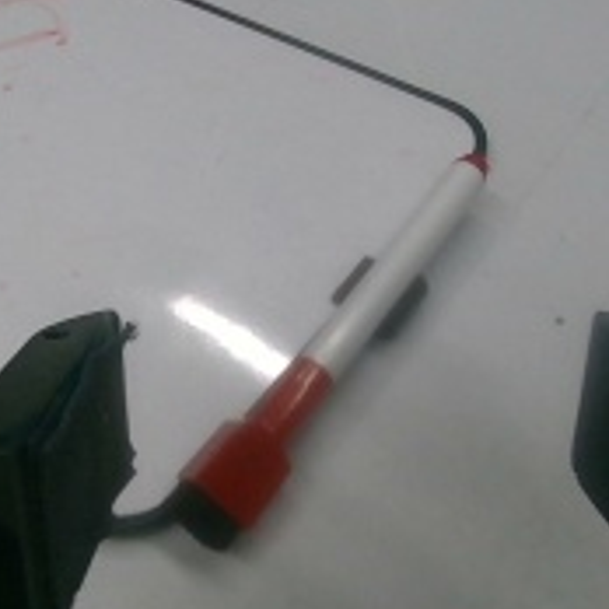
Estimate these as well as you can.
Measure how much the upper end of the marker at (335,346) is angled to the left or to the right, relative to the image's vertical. to the right by 38 degrees
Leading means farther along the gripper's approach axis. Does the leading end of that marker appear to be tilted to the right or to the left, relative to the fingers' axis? to the right
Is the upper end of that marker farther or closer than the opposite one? farther
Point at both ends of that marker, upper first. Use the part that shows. (483,157) and (189,532)
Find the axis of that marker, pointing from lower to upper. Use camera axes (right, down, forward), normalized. [0.56, -0.66, 0.50]
